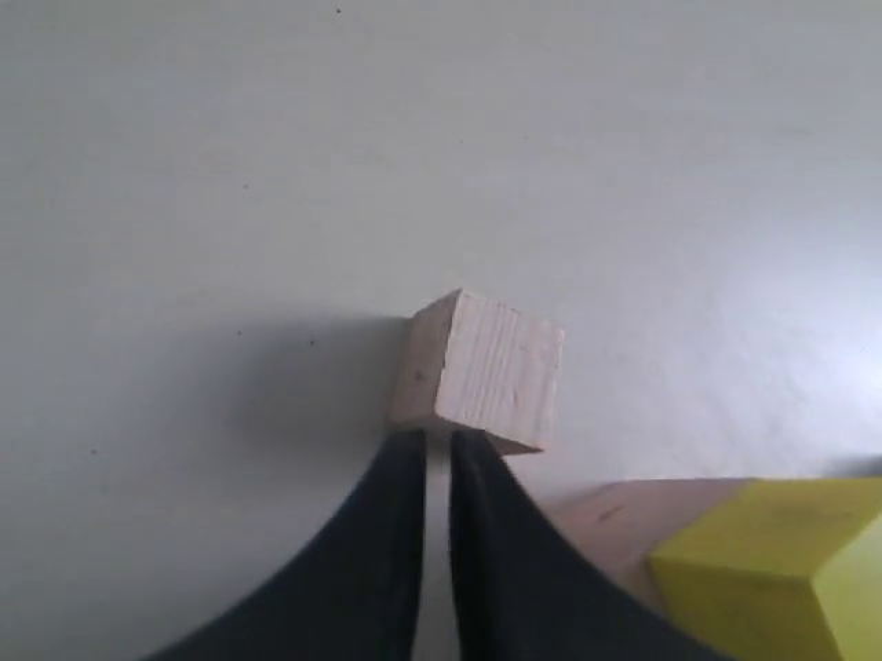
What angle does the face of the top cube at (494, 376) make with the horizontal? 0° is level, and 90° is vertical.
0 deg
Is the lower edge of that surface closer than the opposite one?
Yes
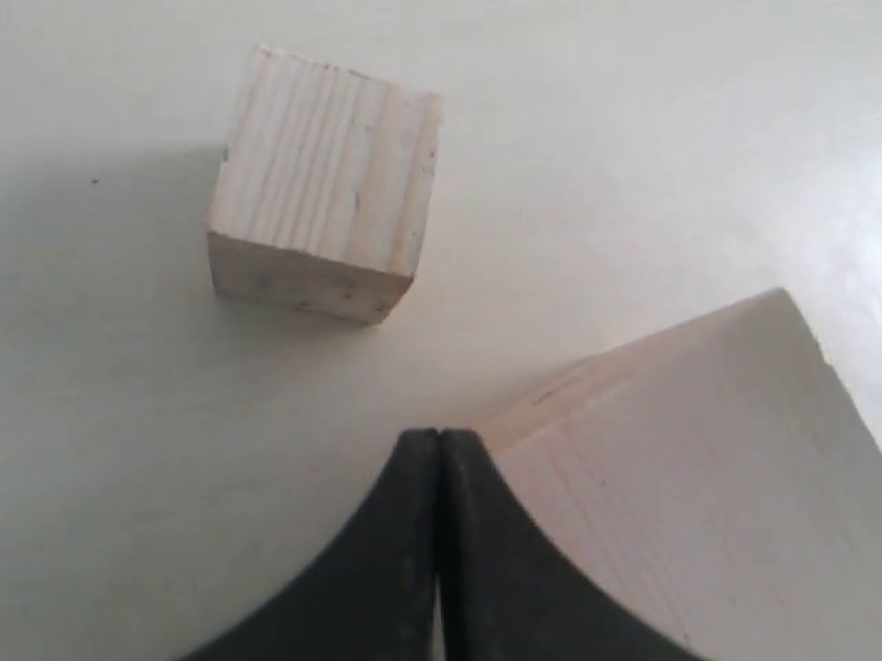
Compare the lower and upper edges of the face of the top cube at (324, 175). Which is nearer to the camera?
The lower edge
